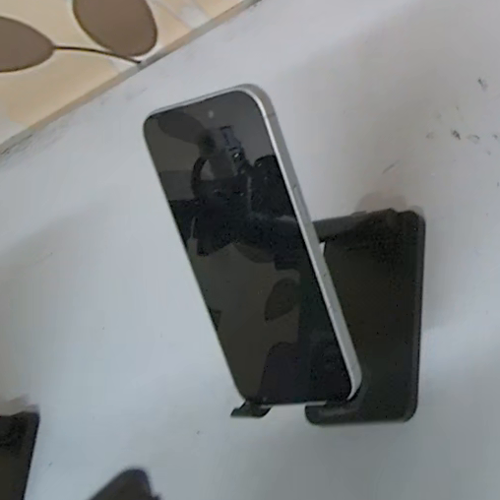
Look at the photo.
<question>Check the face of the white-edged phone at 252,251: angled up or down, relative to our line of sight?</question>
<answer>down</answer>
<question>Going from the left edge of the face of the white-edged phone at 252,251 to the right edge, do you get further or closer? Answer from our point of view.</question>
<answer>closer</answer>
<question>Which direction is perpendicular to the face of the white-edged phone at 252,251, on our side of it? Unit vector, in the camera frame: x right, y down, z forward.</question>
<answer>[-0.51, 0.43, -0.75]</answer>
